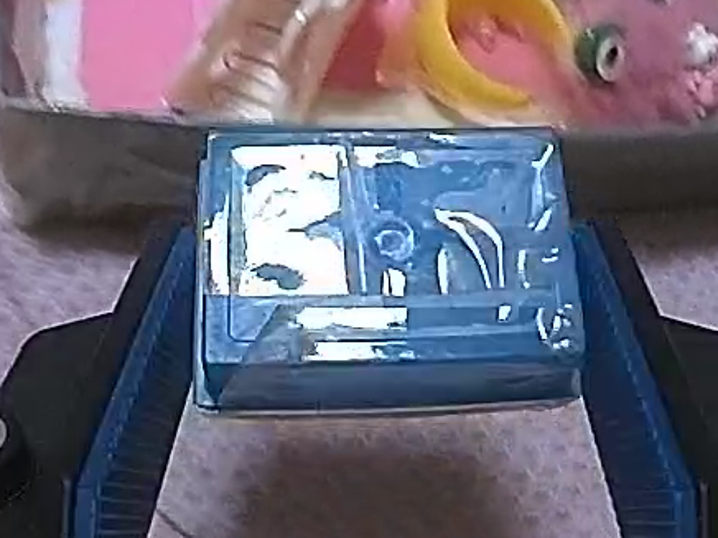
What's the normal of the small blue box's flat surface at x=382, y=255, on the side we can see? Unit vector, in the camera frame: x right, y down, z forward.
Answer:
[0.08, -0.23, -0.97]
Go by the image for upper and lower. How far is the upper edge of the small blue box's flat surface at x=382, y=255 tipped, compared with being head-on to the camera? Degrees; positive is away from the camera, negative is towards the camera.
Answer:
14
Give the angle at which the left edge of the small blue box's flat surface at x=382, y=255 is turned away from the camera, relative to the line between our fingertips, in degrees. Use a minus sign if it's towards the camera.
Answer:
-5
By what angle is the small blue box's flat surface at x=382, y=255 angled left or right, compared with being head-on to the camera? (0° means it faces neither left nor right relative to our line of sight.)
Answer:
6 degrees right
